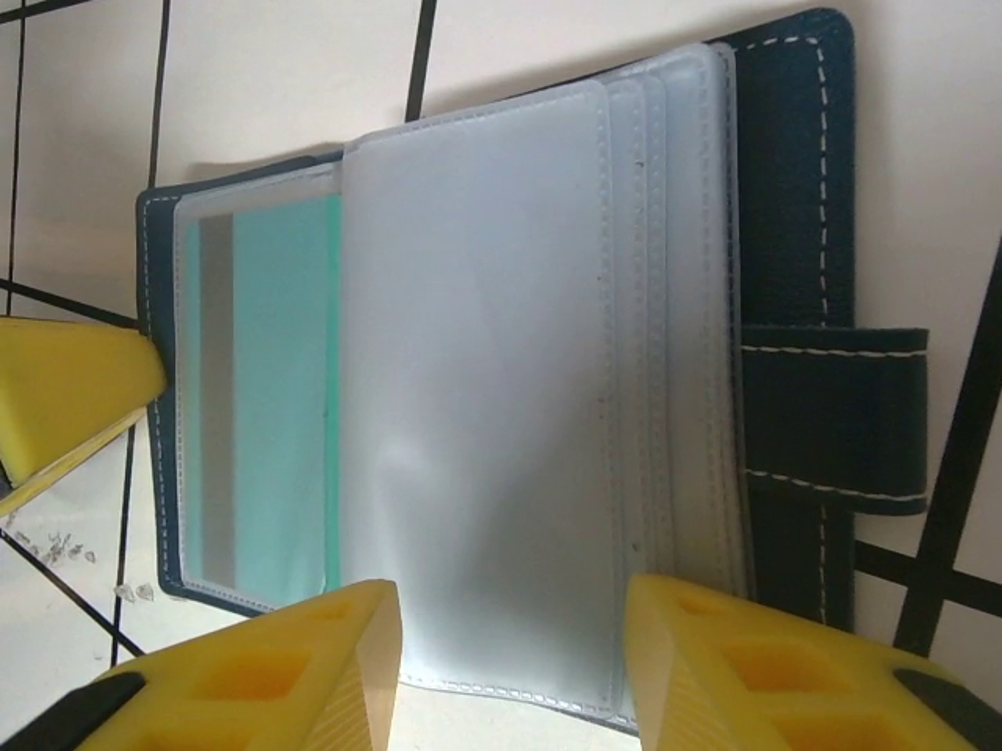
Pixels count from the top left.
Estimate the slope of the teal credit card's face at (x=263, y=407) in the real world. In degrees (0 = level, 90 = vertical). 0°
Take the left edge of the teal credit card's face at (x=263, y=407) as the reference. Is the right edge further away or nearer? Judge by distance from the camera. nearer
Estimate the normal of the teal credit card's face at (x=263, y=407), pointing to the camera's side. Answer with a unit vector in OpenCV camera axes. x=-0.55, y=0.01, z=-0.84
